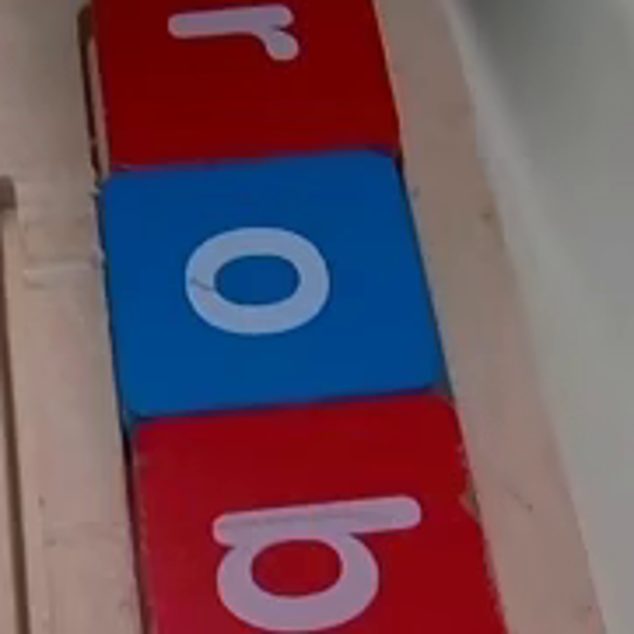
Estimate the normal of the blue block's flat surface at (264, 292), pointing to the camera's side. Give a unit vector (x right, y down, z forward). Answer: [0.04, -0.64, -0.77]
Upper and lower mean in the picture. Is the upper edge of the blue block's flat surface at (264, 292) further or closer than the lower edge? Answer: further
